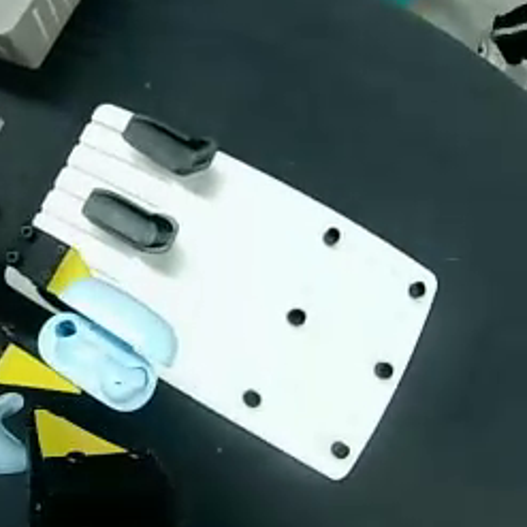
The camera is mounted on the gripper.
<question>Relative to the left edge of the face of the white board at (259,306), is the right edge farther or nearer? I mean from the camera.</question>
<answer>farther</answer>
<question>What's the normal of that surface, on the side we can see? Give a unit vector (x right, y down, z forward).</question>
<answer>x=0.16, y=-0.14, z=-0.98</answer>
